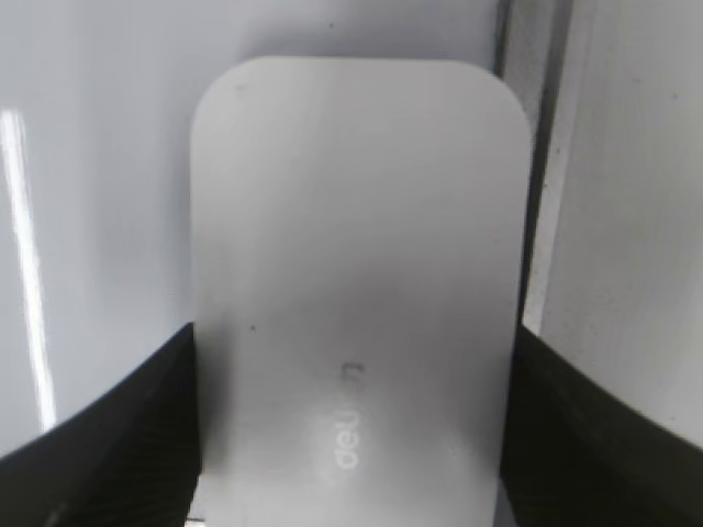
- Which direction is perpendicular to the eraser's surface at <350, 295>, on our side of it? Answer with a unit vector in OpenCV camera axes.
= x=0.00, y=0.17, z=-0.98
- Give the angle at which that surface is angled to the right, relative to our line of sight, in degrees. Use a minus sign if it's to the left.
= 0
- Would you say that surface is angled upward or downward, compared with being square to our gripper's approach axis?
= upward
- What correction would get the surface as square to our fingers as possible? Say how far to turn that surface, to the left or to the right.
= turn it to the right by 1 degree
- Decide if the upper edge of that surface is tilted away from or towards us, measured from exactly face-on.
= towards us
